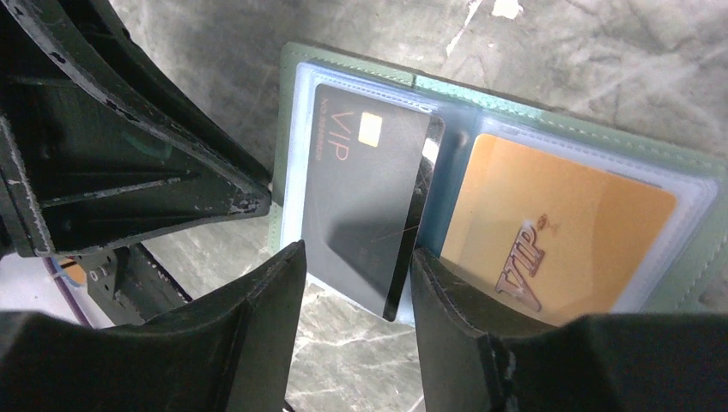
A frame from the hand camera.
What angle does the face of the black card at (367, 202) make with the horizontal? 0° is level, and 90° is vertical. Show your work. Normal (right, down, forward): [-0.52, 0.29, -0.80]
Up: [-0.51, 0.33, -0.79]
Result: 2 deg
